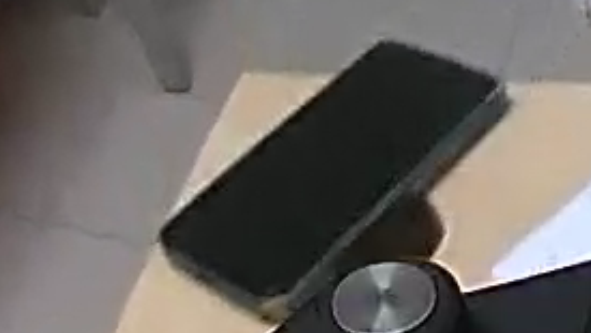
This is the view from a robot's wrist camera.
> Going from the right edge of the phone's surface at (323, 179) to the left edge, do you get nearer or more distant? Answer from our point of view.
more distant
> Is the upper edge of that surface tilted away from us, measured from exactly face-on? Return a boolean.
true
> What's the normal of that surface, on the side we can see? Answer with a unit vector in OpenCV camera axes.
[-0.25, -0.74, -0.63]
